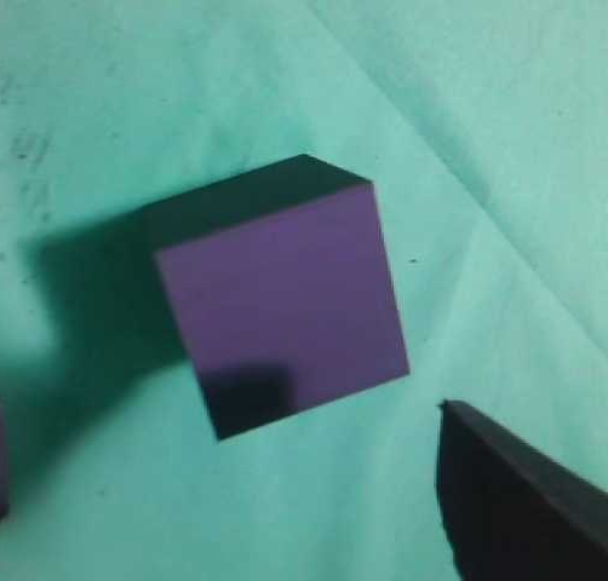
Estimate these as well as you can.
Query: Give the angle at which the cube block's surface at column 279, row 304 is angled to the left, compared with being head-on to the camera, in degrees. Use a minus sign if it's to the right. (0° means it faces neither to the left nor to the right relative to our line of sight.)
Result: -13
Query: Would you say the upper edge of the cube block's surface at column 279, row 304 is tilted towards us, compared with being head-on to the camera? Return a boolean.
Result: true
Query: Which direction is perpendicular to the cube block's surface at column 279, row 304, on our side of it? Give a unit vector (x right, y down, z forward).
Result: (0.24, 0.29, -0.92)
